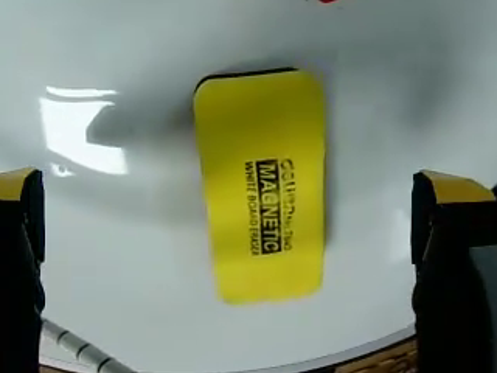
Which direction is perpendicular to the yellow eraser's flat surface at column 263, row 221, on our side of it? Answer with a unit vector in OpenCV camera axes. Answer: [0.08, 0.41, -0.91]
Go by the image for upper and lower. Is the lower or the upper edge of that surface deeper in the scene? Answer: Lower.
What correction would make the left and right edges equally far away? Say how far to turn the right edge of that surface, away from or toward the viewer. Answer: Turn it 8° toward the viewer.
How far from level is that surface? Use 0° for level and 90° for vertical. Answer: 1°.
